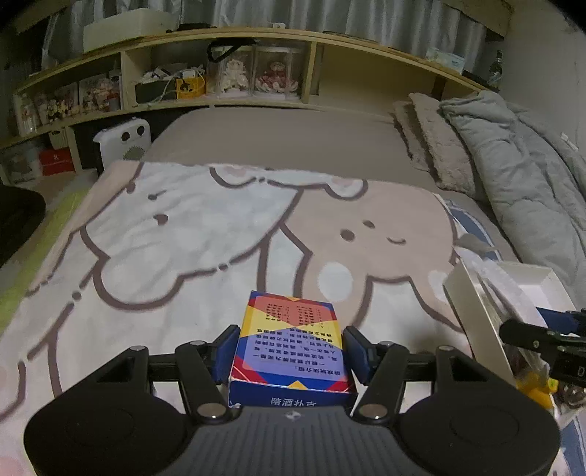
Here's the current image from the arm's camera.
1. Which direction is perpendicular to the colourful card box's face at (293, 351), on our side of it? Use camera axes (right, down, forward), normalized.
x=0.15, y=-0.92, z=-0.35
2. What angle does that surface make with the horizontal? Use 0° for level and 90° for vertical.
19 deg.
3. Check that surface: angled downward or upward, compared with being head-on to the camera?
Up.
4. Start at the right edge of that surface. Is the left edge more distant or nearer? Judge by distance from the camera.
Nearer.
